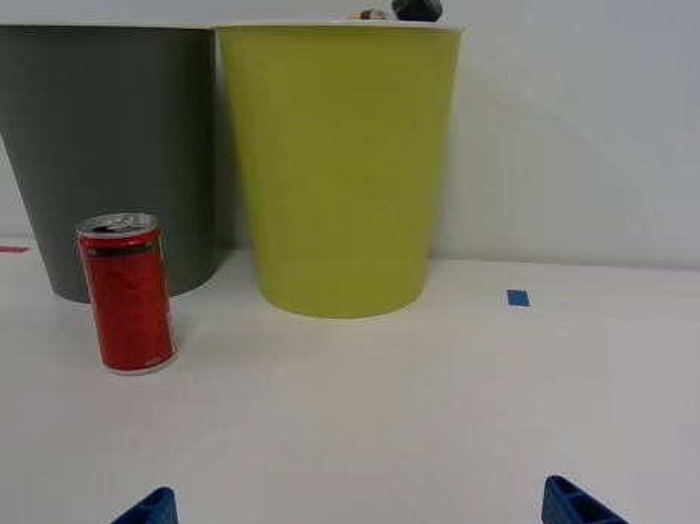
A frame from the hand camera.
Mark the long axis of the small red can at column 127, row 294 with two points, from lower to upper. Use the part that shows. column 139, row 373 and column 115, row 213
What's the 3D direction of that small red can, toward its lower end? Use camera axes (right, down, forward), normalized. [-0.02, 0.94, 0.33]
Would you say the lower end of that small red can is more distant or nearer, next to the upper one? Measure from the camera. more distant
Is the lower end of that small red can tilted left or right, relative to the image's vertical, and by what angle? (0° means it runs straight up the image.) 9° right
